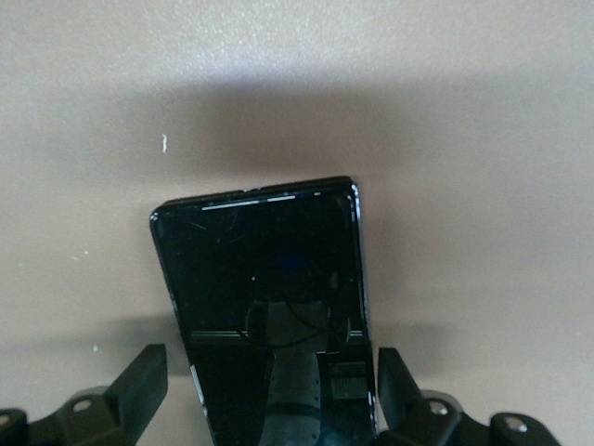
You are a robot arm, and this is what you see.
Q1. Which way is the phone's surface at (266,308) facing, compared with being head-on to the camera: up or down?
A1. down

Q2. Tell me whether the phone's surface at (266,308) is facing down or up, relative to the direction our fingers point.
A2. down

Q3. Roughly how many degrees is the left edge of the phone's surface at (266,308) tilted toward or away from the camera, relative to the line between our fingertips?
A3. away by 2°

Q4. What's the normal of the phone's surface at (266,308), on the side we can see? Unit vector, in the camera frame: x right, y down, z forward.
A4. x=-0.03, y=0.30, z=-0.95

